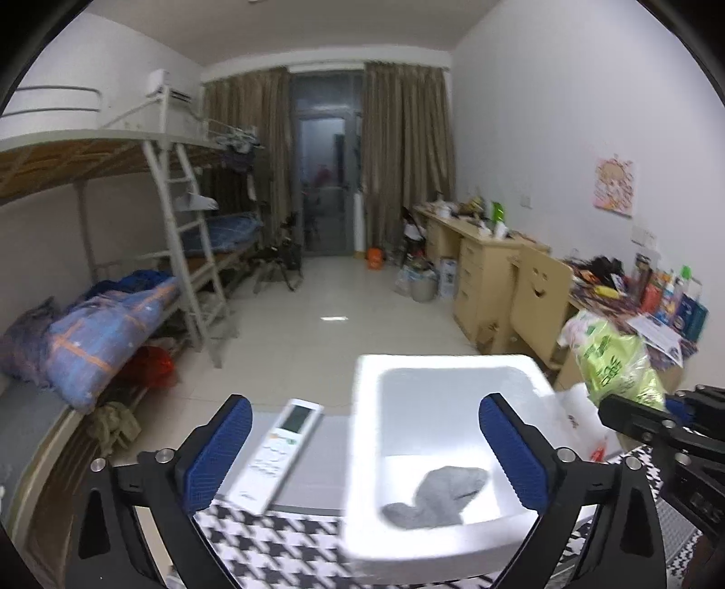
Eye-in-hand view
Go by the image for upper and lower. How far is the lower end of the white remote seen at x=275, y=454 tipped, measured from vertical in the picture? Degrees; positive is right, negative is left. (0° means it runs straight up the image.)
-30

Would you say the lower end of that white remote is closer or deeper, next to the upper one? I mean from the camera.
Closer

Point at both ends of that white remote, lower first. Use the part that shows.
x=243, y=510 and x=308, y=397

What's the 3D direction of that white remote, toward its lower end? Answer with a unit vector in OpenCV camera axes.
[-0.25, 0.39, -0.89]

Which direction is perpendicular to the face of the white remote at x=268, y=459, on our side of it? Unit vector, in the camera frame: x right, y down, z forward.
[0.01, -0.91, -0.41]

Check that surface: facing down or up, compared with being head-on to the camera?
Up

